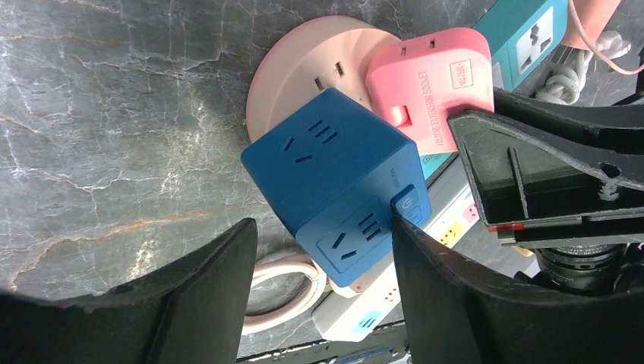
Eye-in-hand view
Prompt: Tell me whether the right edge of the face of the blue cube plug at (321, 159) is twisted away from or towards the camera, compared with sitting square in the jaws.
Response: towards

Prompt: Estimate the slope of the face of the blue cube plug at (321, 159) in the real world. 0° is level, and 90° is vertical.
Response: 83 degrees

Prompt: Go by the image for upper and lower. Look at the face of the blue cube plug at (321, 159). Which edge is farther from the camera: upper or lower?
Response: upper

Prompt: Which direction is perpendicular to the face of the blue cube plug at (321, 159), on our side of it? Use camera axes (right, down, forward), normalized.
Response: (-0.26, -0.54, -0.80)

